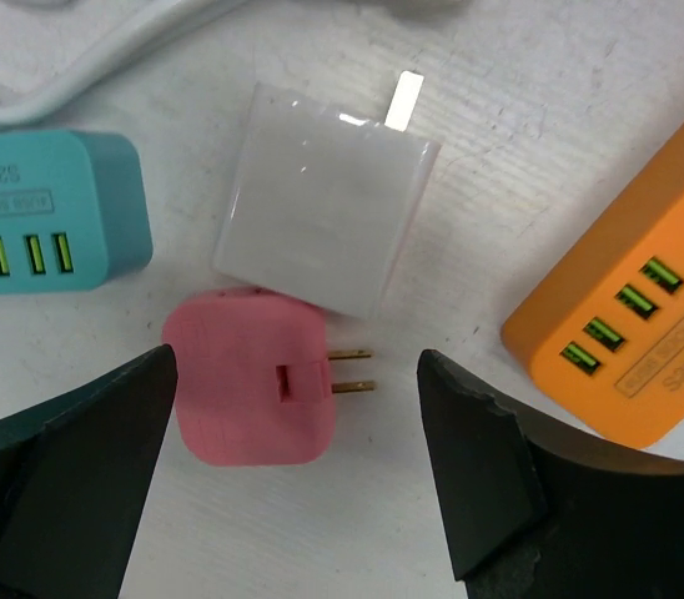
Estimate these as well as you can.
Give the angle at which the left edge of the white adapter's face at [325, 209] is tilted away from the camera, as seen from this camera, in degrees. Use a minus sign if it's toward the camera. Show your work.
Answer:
Normal (right, down, forward): (-0.04, 0.26, -0.97)
Result: 4
